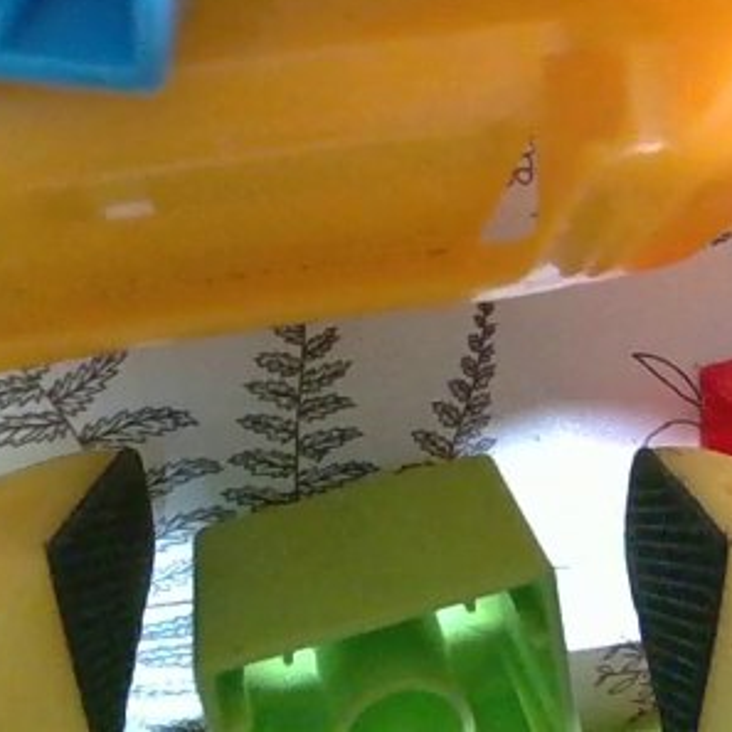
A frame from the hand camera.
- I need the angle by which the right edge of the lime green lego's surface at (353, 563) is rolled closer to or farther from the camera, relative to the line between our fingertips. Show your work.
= Normal (right, down, forward): [-0.16, -0.88, -0.45]
Line between the fingertips: [1.00, -0.01, -0.02]
Result: Closer to the camera by 8 degrees.
